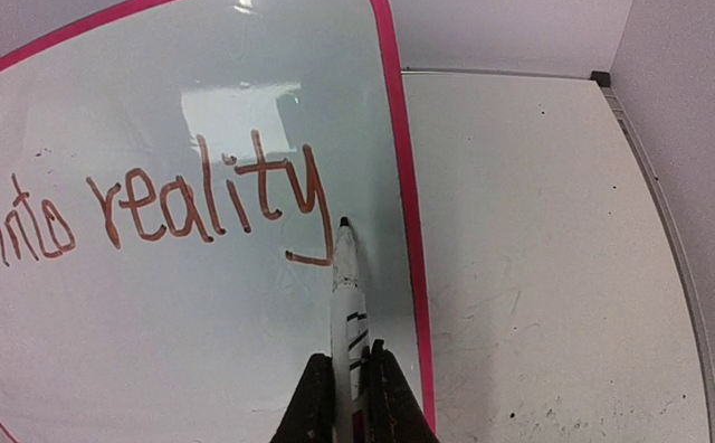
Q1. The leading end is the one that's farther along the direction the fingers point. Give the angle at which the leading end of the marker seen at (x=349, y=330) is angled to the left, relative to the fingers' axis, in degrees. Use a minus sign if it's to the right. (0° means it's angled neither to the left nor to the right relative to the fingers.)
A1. 1

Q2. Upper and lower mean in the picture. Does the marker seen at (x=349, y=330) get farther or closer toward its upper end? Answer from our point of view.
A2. Farther

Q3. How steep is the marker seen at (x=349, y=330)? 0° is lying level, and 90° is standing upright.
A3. 22°

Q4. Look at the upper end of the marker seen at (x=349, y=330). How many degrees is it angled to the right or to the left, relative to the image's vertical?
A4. Left by 2°

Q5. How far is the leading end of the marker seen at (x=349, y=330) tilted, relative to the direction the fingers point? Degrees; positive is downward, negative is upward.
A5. 0

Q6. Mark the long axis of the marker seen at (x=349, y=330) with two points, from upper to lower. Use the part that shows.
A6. (x=345, y=217) and (x=353, y=442)

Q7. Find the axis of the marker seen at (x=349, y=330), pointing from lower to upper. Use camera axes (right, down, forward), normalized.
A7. x=-0.04, y=-0.55, z=0.83

